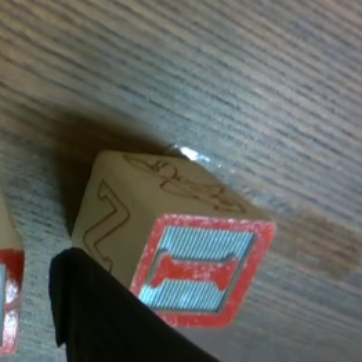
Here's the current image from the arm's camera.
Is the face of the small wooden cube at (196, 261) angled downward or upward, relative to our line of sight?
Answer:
down
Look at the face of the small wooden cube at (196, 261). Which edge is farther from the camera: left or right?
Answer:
right
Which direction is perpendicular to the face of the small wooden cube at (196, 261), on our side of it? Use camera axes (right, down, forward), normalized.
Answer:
[0.49, 0.43, -0.76]
